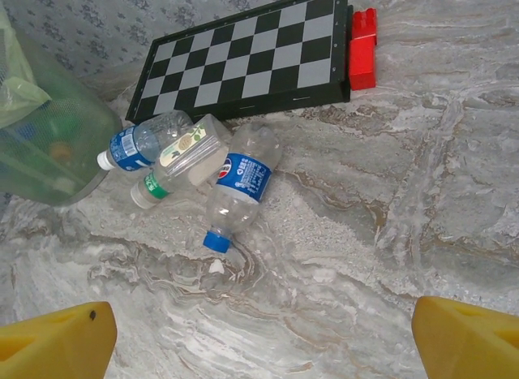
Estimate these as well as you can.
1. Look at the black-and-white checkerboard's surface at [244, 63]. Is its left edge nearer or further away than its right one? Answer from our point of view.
Further away.
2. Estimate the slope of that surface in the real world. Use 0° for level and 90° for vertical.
0 degrees.
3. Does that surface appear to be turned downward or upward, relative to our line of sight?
Upward.
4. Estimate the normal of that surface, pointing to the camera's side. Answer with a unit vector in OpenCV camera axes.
[-0.40, -0.40, -0.82]
